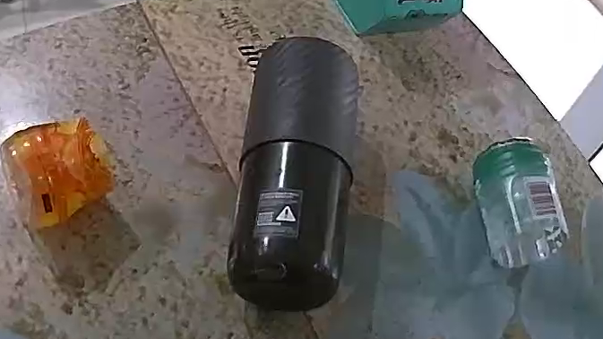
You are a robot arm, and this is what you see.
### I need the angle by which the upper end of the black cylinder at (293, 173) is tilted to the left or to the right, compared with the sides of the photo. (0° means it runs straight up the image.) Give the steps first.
Ends: upper (314, 38); lower (271, 309)
Result: Right by 9°

